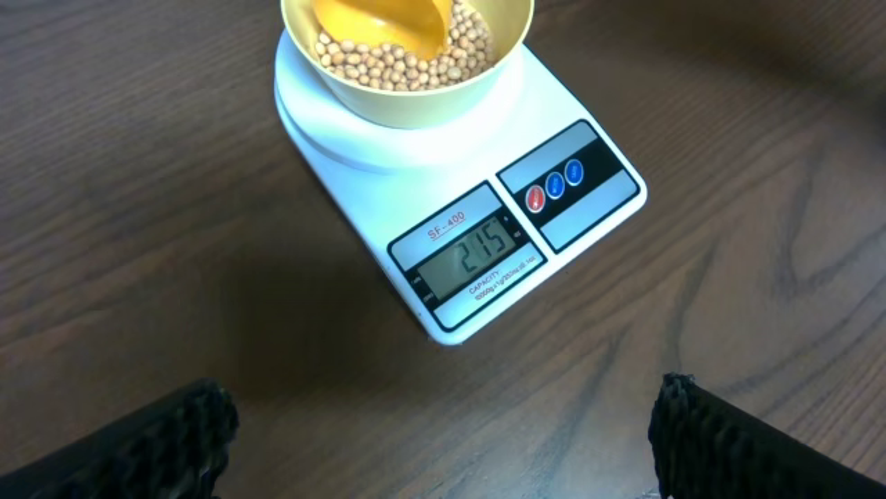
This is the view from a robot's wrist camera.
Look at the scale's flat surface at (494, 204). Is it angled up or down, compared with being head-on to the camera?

up

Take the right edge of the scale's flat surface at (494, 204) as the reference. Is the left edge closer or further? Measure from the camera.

closer

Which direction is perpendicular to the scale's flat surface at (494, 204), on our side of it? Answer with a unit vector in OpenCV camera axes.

(0.09, -0.27, -0.96)

